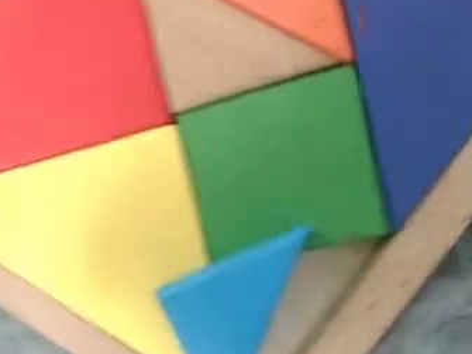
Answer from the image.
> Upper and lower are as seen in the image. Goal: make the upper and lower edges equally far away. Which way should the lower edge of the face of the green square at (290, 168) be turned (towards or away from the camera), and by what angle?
turn it towards the camera by 1°
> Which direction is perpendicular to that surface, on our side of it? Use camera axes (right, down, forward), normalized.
[-0.01, 0.02, -1.00]
